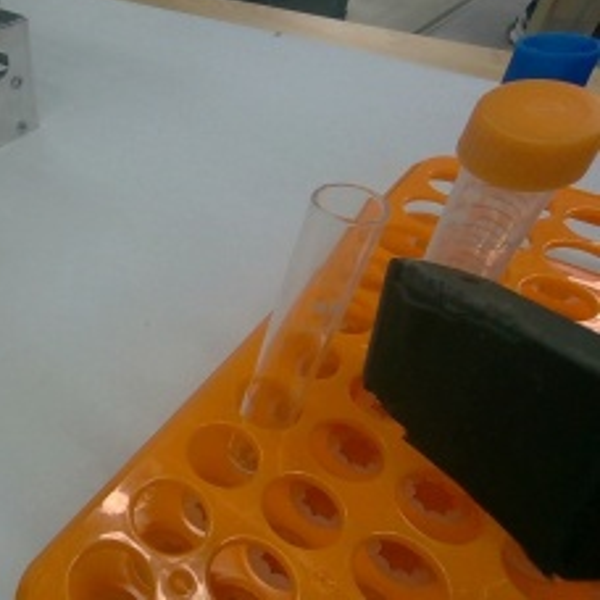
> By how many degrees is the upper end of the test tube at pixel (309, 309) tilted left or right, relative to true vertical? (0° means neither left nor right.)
4 deg right
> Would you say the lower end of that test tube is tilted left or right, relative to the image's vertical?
left
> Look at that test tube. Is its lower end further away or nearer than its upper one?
further away
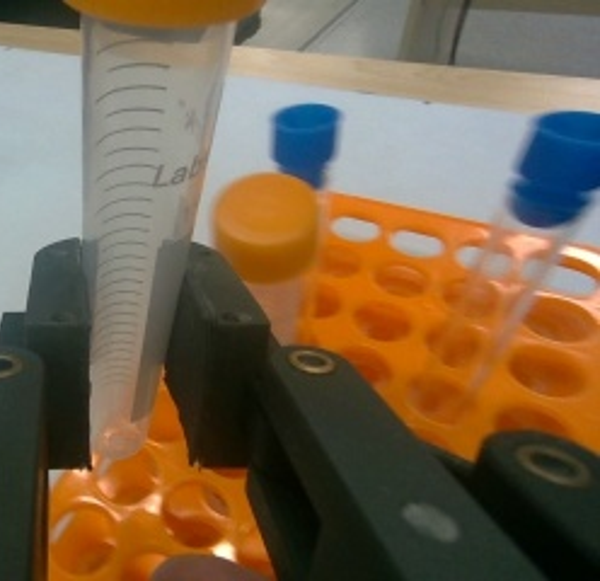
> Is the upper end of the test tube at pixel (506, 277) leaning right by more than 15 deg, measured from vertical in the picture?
yes
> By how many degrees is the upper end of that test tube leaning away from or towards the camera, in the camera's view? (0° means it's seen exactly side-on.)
43 deg towards
